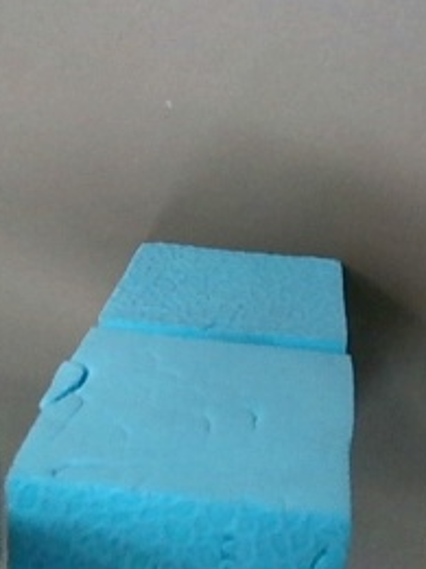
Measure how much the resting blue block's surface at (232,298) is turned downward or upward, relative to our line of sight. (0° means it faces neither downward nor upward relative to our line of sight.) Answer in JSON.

{"direction": "up", "degrees": 68}

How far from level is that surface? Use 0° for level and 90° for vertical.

89 degrees

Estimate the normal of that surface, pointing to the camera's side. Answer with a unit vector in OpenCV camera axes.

[0.07, -0.93, -0.36]

